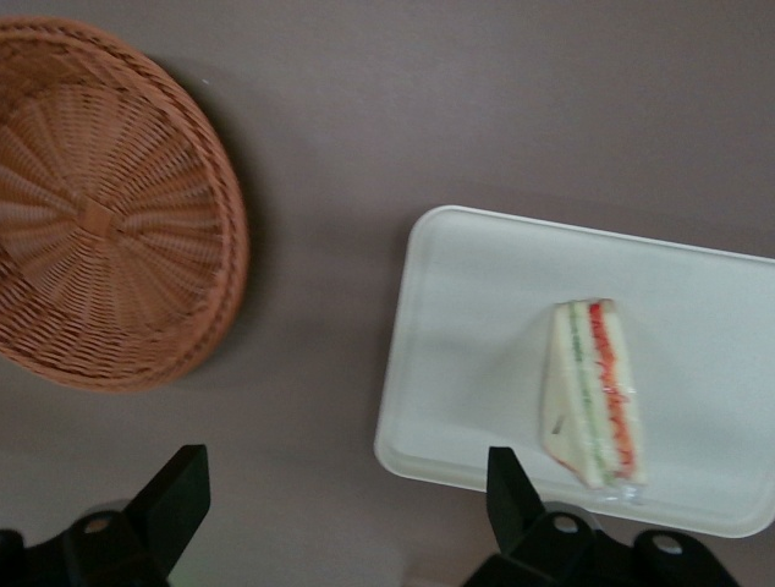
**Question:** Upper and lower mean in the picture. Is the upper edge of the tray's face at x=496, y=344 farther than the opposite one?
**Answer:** No.

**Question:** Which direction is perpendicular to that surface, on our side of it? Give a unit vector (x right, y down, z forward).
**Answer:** x=-0.10, y=0.29, z=-0.95

